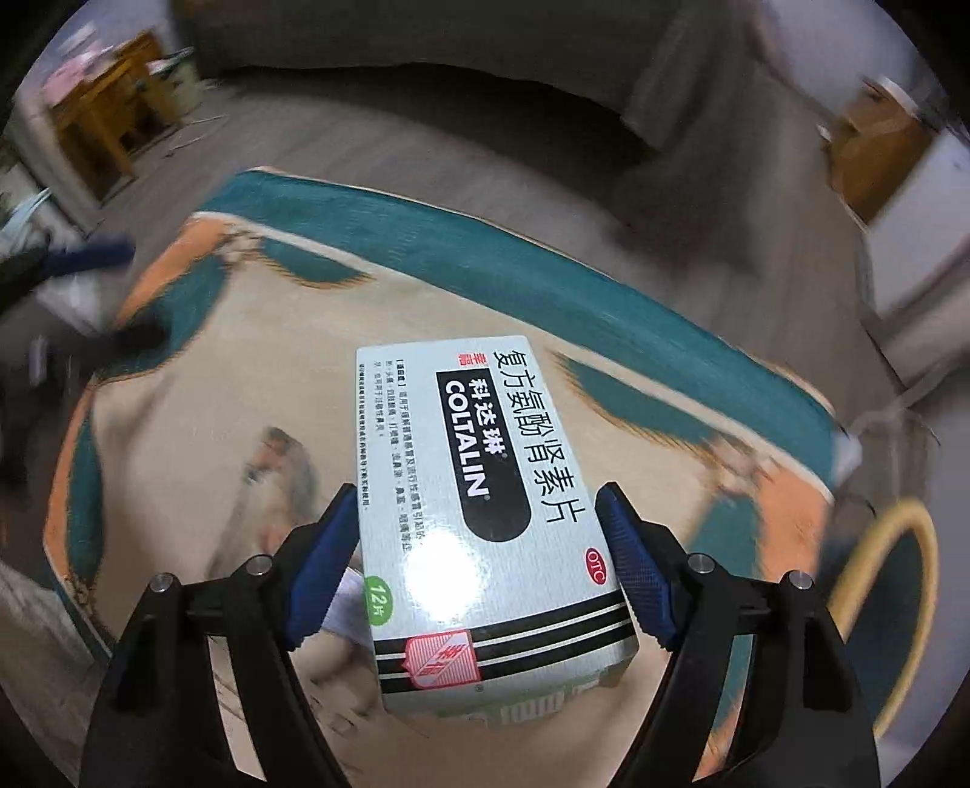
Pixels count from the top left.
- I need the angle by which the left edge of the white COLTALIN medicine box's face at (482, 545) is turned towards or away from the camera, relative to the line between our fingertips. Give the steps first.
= Normal (right, down, forward): [0.11, -0.63, -0.77]
Line between the fingertips: [1.00, 0.00, 0.02]
Result: 6 deg towards the camera
